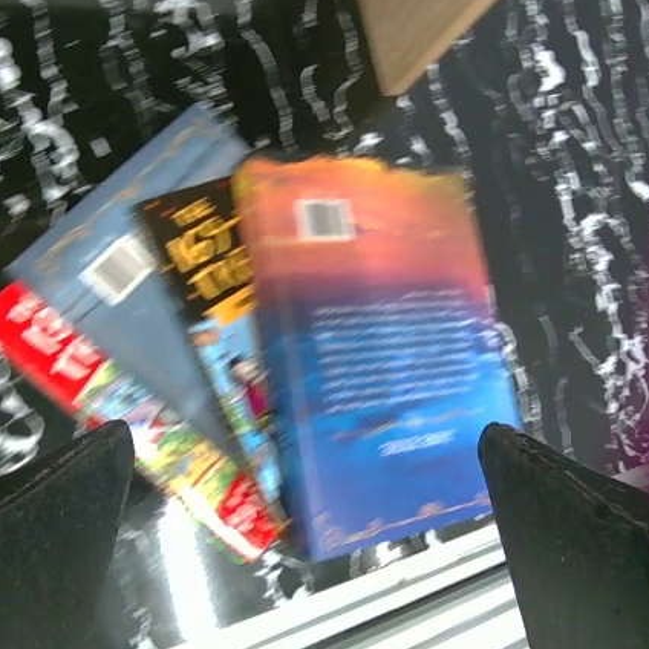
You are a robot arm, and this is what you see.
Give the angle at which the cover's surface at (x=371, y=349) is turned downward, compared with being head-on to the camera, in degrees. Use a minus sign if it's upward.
-13
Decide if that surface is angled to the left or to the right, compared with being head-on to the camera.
Right
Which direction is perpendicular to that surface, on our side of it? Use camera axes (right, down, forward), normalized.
[0.46, -0.23, -0.86]
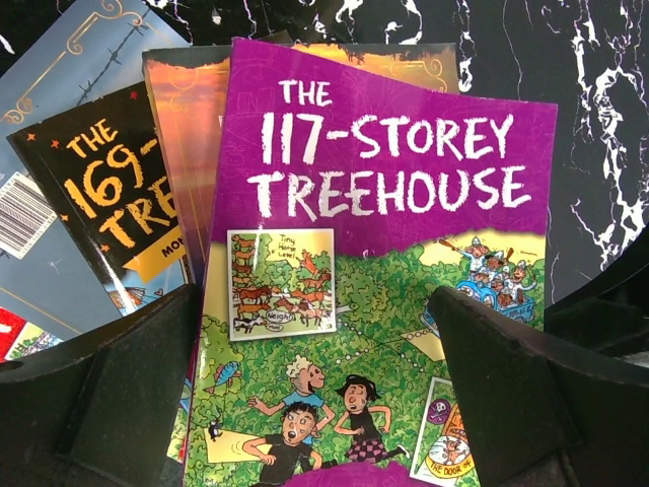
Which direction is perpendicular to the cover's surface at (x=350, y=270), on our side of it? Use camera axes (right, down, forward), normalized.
[0.19, -0.01, -0.98]
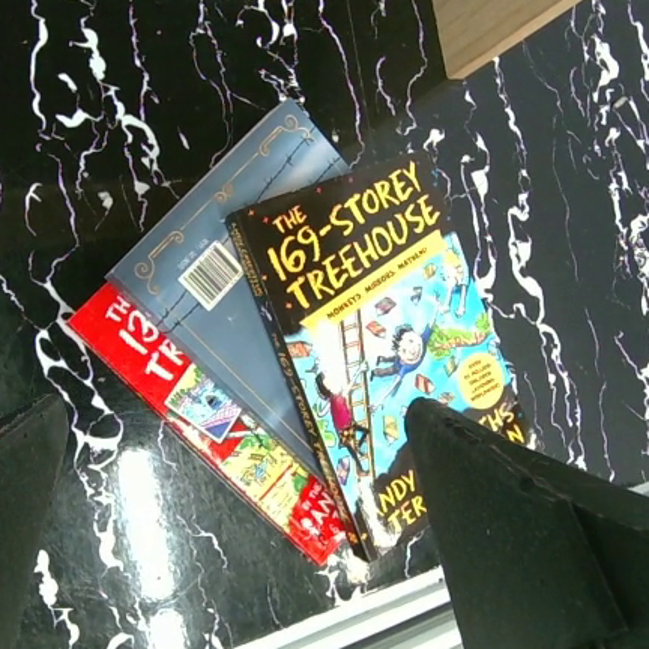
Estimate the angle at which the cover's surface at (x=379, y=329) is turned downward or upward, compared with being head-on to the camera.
5° up
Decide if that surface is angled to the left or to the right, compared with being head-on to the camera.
Right
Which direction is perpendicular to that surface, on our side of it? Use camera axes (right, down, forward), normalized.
[0.48, -0.09, -0.87]
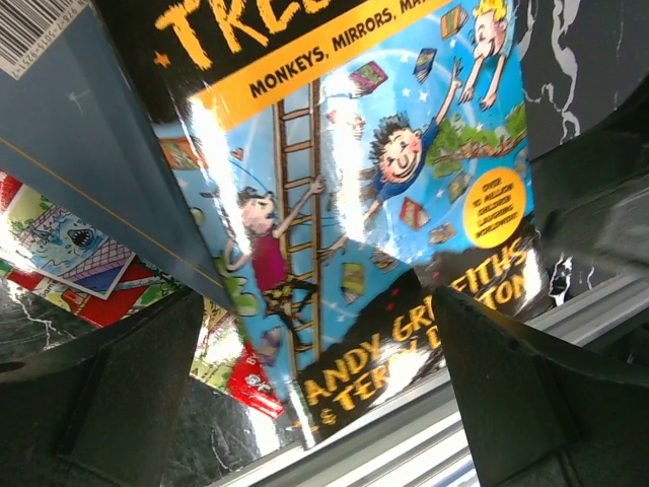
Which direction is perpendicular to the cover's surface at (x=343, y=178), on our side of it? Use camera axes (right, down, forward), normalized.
[0.44, 0.27, -0.86]
